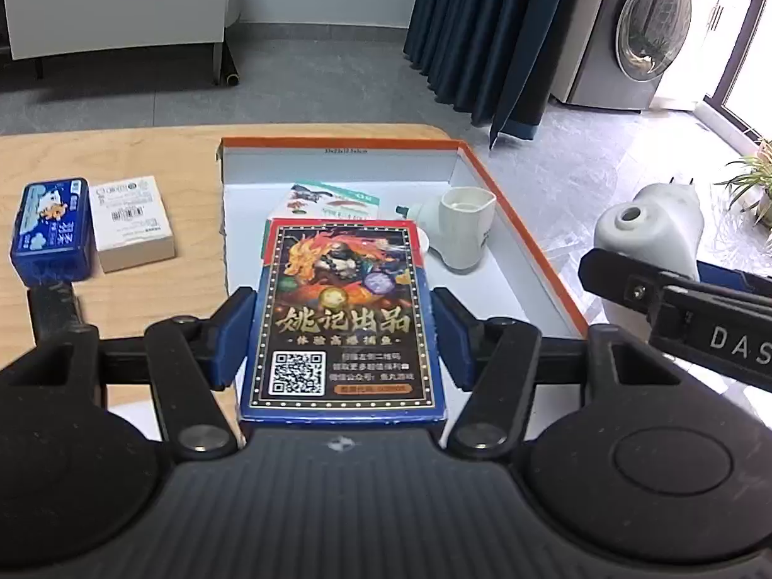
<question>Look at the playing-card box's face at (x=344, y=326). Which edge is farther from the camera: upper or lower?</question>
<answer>Upper</answer>
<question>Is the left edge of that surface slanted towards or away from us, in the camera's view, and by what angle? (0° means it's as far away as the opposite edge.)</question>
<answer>0°</answer>
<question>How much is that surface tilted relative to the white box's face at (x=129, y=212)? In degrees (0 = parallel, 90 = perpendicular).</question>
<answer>11°</answer>
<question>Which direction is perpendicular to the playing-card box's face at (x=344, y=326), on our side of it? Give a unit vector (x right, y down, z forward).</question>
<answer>[0.06, -0.71, -0.71]</answer>
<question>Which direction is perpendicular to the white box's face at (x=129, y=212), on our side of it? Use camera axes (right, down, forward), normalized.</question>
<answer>[0.23, -0.64, -0.73]</answer>
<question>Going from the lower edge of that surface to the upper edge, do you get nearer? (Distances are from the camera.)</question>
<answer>No</answer>
